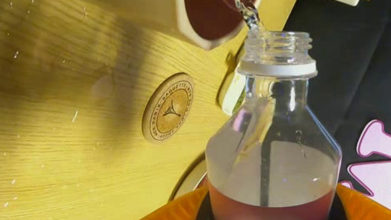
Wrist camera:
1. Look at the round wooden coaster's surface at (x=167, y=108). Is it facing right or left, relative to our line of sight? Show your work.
Normal (right, down, forward): [0.83, 0.30, -0.46]
Result: Right
